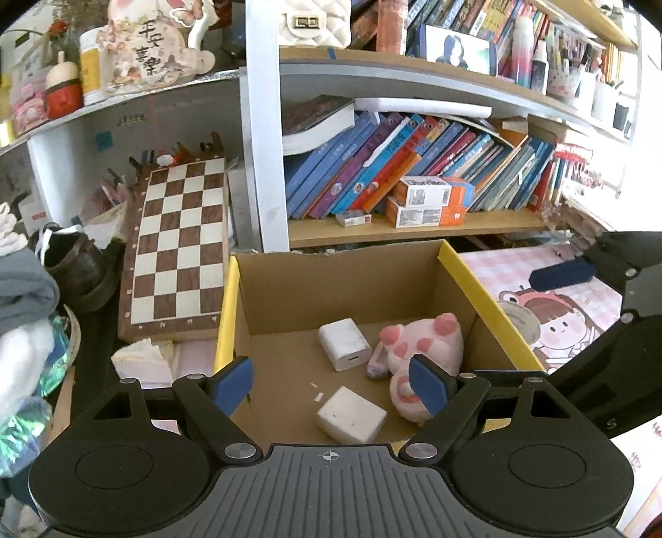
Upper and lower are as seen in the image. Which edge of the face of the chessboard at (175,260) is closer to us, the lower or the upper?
Lower
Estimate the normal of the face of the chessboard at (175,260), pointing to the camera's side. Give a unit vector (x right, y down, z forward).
[0.11, -0.45, -0.89]
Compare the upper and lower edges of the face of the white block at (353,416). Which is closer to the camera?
Lower
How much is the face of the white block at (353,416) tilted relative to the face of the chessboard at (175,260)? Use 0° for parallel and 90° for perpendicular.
28 degrees
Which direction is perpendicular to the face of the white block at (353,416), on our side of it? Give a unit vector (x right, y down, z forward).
[0.03, -0.82, -0.58]
